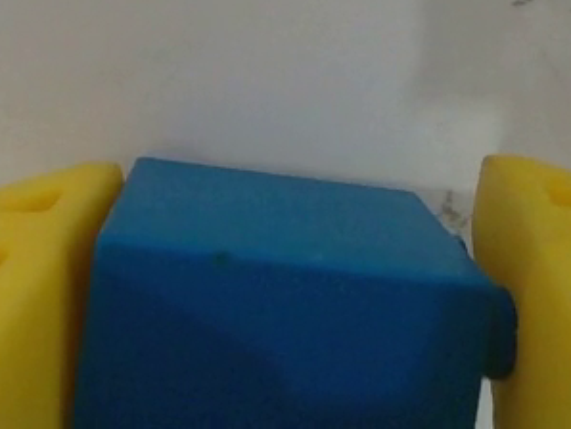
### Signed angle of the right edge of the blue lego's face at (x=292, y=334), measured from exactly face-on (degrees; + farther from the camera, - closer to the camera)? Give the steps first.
Normal (right, down, forward): [0.04, 0.35, -0.94]
Result: 3

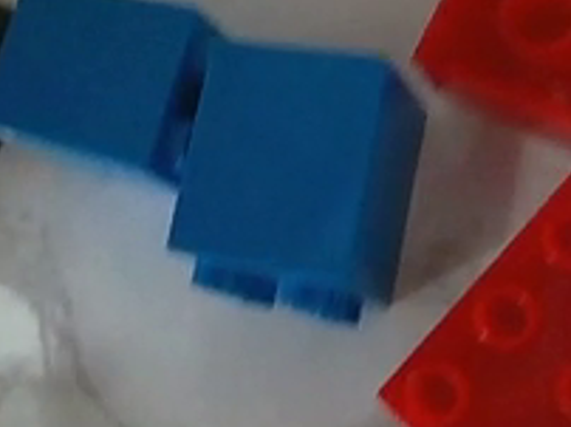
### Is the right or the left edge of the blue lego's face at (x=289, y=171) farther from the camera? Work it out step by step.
Normal (right, down, forward): [-0.31, -0.20, -0.93]
Result: the left edge

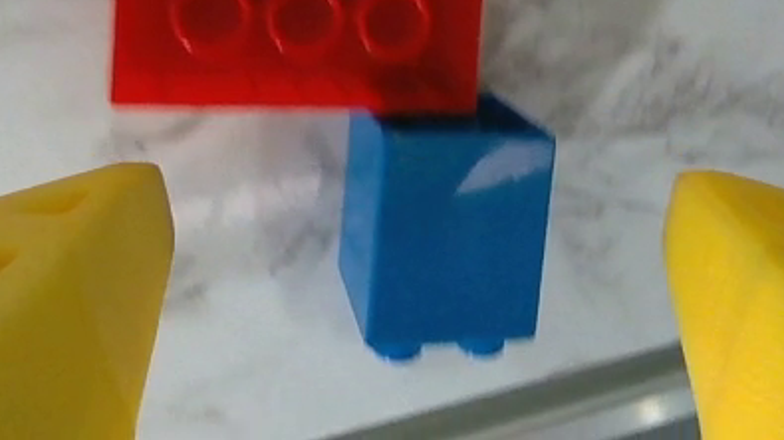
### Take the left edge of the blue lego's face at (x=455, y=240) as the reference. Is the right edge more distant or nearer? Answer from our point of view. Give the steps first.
Normal (right, down, forward): [0.19, 0.38, -0.91]
Result: more distant

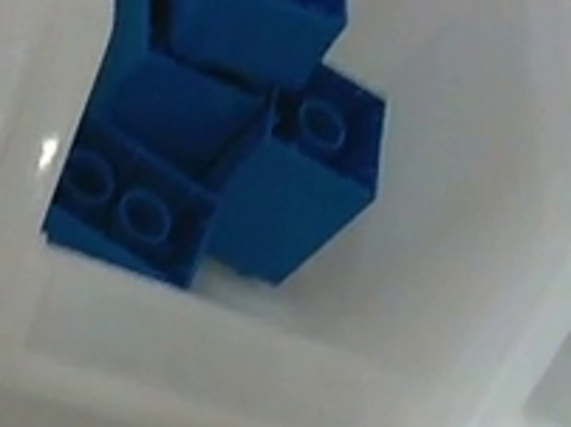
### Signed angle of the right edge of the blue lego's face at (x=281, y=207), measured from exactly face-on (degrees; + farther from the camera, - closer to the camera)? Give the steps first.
Normal (right, down, forward): [-0.07, 0.73, -0.68]
Result: -6

